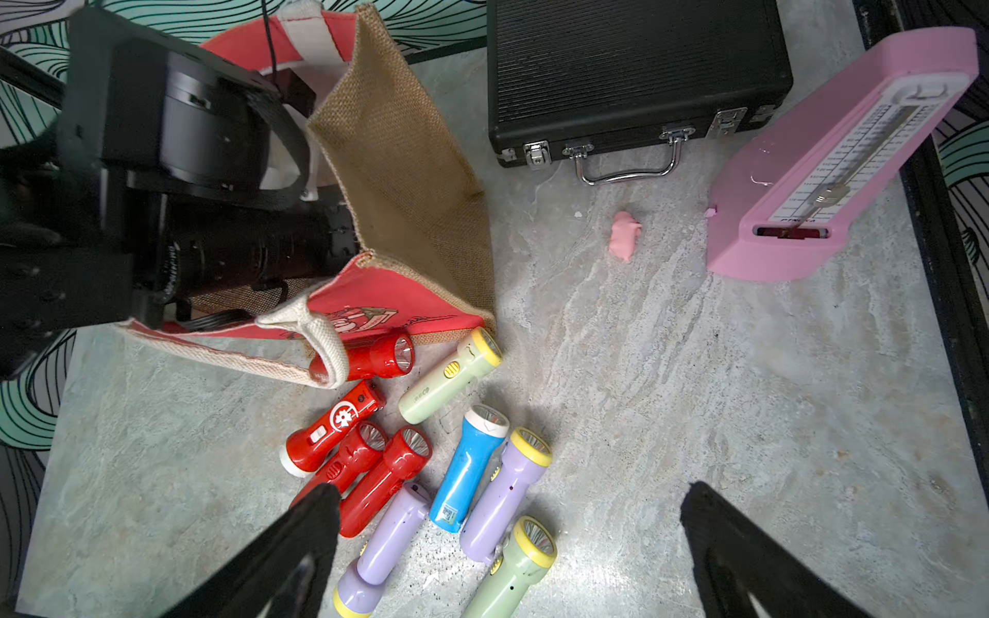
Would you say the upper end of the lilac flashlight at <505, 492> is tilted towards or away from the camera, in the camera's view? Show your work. Ends: upper <537, 435>; lower <469, 558>
Axis, lower to upper (right, down, forward): [0.49, -0.87, -0.09]
Result: towards
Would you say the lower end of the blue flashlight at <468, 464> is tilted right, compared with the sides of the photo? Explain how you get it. Ends: lower <442, 528>; upper <490, 407>
Result: nope
